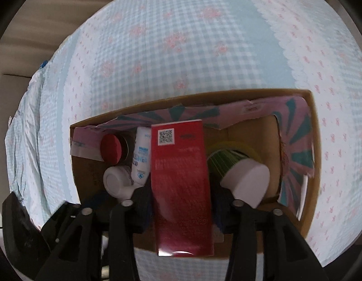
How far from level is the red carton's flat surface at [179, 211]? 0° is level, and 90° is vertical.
21°.
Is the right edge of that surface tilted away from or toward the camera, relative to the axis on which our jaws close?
Toward.
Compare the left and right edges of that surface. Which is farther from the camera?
Left.
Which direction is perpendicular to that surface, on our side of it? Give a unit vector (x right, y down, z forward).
x=-0.14, y=-0.31, z=-0.94
